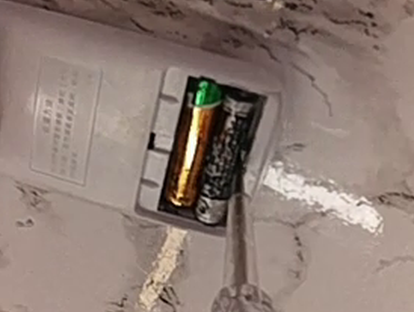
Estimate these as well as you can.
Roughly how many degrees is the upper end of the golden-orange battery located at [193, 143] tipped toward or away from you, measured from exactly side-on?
toward by 29 degrees
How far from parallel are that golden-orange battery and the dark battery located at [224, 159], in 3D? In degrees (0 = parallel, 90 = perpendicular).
1 degree
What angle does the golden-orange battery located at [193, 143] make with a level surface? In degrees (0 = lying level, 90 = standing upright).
1 degree
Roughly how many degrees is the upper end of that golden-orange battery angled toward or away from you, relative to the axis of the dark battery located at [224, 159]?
toward by 1 degree
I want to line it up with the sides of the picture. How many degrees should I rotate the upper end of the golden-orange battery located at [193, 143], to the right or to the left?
turn it left by 14 degrees
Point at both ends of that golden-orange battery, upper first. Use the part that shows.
[209, 80] and [177, 206]
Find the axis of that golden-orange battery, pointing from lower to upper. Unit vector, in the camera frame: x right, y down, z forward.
[0.23, -0.84, -0.48]
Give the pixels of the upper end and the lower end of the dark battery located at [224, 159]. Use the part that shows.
[243, 95] and [205, 223]
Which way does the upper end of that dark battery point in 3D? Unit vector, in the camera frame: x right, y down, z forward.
[0.24, -0.85, -0.46]
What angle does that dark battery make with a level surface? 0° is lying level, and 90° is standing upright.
0 degrees
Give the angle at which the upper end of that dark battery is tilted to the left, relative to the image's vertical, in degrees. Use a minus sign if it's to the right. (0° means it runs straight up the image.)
-17
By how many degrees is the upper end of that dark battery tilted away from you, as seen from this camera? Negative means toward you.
-28
